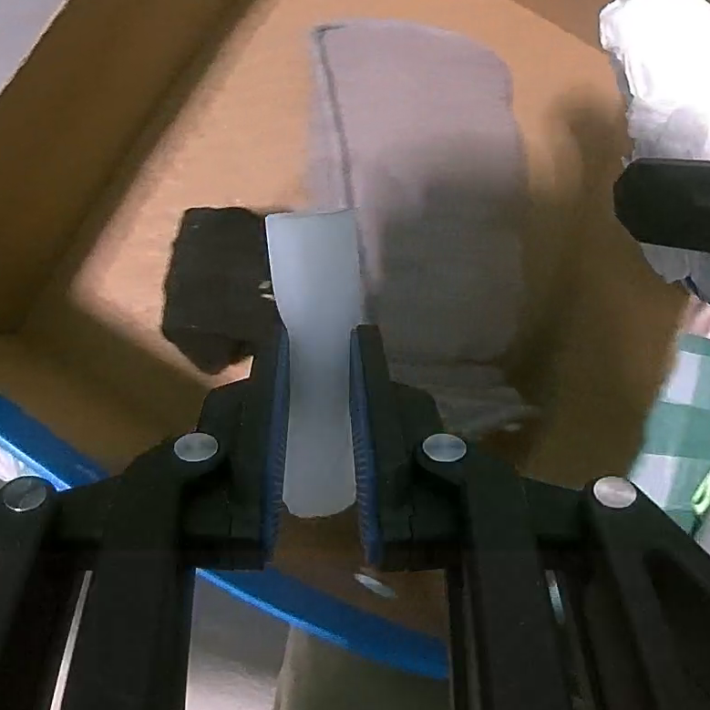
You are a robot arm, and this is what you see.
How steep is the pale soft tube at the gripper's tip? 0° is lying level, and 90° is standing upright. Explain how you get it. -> Ends: upper (x=312, y=212); lower (x=326, y=516)
Axis, lower to upper (right, down, forward): (-0.04, -0.96, -0.26)
Up: (0.13, 0.04, -0.99)
Result: 13°.
